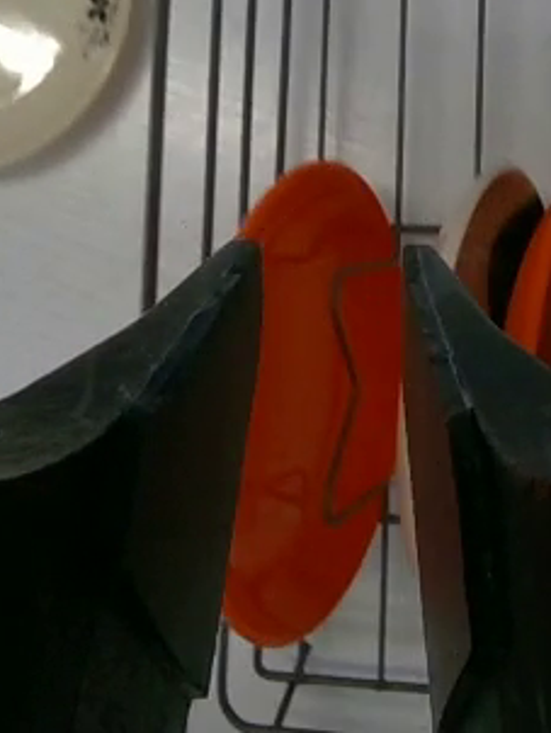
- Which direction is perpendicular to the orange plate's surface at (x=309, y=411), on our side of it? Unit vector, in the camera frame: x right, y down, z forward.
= (0.79, 0.15, -0.59)
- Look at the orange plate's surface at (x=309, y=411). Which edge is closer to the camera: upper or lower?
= Upper.
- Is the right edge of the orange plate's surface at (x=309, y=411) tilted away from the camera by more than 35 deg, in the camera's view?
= Yes.
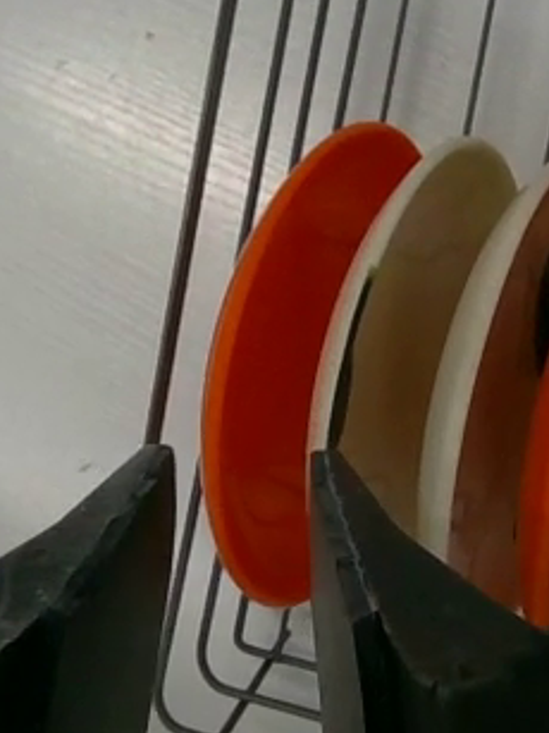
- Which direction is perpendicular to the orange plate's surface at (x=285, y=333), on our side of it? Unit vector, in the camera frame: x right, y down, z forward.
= (0.69, 0.14, -0.71)
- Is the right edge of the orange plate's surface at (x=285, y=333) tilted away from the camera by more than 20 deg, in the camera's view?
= Yes.
